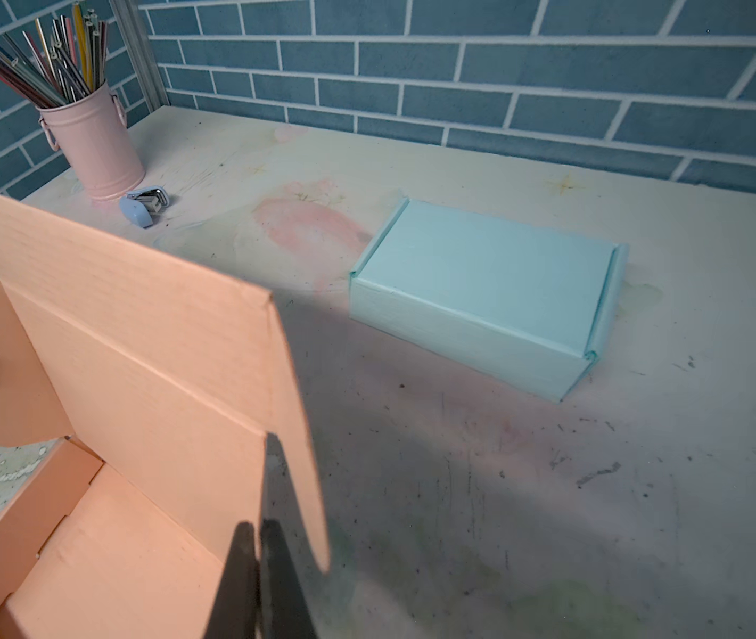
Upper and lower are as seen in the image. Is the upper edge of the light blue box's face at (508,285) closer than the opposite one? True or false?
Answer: False.
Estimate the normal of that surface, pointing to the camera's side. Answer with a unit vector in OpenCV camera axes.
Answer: [0.06, -0.65, -0.76]
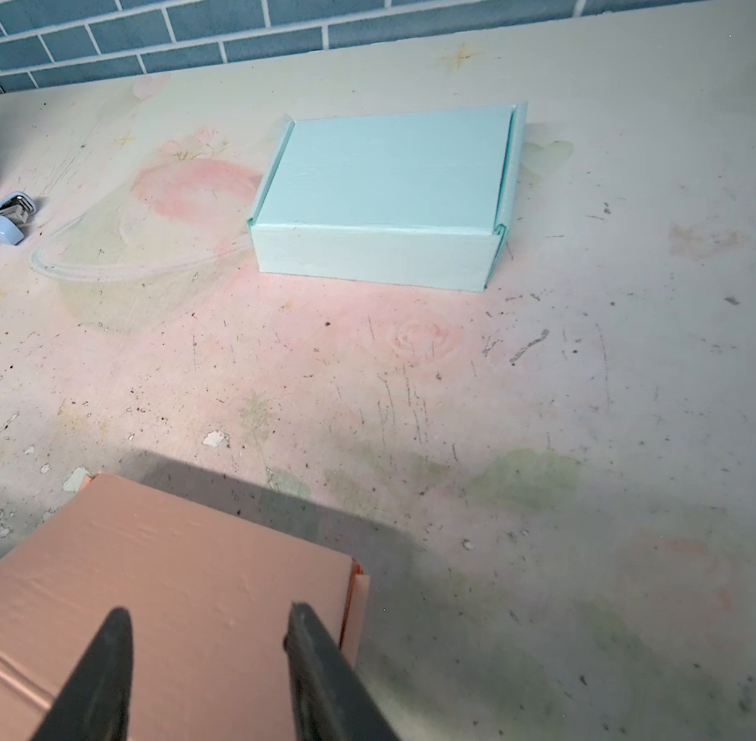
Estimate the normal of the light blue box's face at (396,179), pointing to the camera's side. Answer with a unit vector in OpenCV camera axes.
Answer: [0.02, -0.49, -0.87]
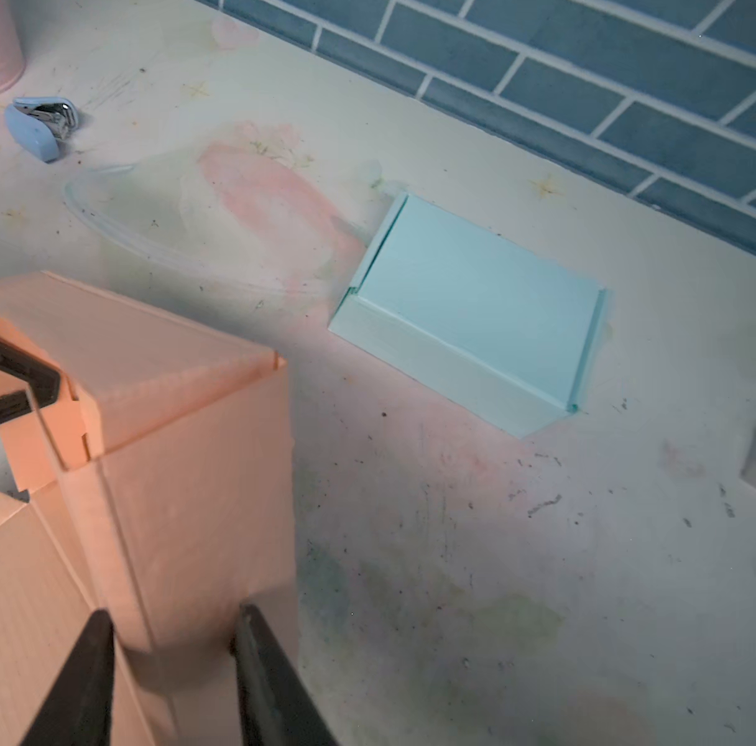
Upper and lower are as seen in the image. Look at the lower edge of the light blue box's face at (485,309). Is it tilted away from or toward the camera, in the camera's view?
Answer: Toward.
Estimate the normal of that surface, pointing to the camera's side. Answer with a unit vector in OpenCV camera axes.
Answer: [0.42, -0.41, -0.81]
